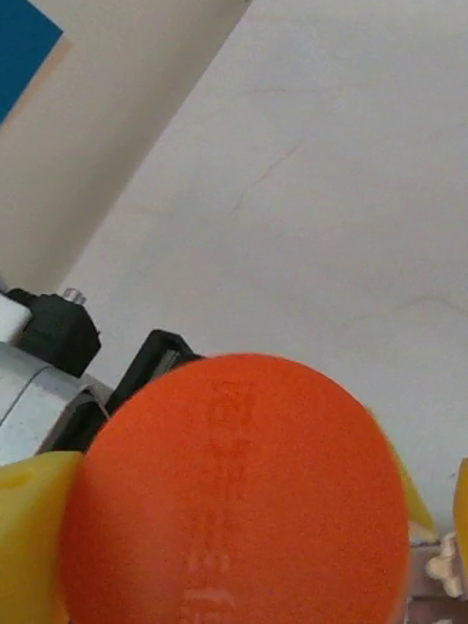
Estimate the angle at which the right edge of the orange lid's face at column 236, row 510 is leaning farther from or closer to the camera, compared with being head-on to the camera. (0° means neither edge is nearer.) closer by 7 degrees
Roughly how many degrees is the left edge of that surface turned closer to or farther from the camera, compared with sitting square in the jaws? farther by 4 degrees
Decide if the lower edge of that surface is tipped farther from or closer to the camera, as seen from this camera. closer
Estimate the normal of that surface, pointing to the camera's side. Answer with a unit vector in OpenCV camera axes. x=-0.13, y=-0.47, z=-0.87
